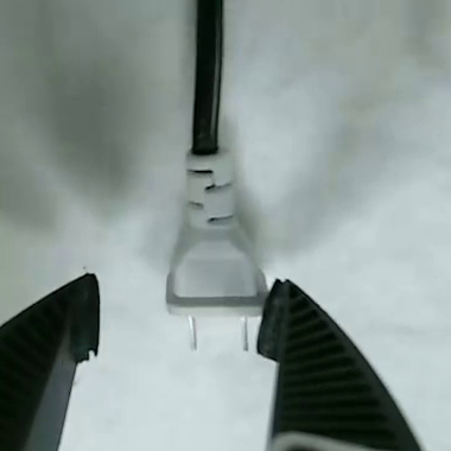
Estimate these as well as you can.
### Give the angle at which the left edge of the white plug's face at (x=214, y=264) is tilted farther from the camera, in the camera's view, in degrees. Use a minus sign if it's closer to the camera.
-4

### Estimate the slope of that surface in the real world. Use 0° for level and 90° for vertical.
21°

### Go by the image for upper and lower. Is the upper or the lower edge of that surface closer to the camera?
upper

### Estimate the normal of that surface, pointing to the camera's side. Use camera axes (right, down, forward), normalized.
[0.08, 0.22, -0.97]

